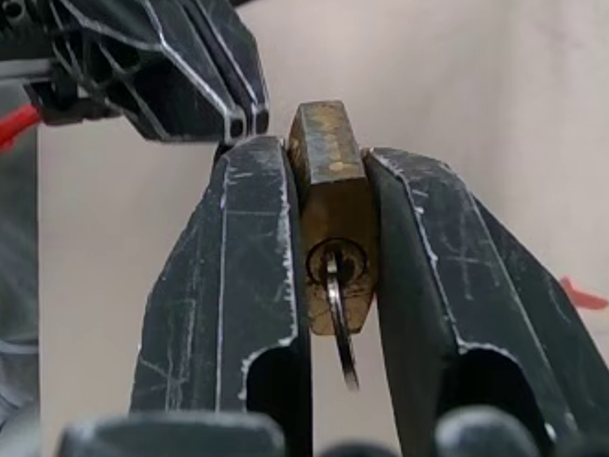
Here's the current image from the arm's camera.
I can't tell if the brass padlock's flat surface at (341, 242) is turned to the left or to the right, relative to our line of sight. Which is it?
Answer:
right
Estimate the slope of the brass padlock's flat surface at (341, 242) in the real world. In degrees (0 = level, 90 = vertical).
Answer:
69°
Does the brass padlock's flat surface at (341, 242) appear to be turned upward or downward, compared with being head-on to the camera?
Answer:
down
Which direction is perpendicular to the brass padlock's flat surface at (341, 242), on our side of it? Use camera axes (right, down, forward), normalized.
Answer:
[0.20, 0.42, -0.89]
